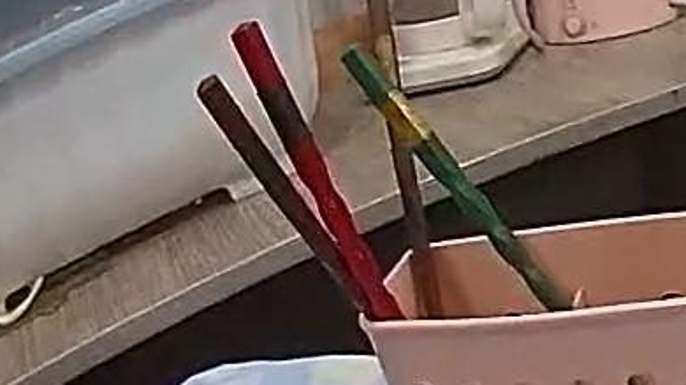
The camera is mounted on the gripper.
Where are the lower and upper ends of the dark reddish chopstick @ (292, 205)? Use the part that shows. (388, 329) and (202, 79)
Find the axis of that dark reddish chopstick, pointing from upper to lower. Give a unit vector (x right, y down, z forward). [0.55, 0.72, 0.41]
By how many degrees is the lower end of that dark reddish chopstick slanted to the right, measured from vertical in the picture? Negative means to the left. 37
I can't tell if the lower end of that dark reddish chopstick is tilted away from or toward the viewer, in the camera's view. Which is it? away
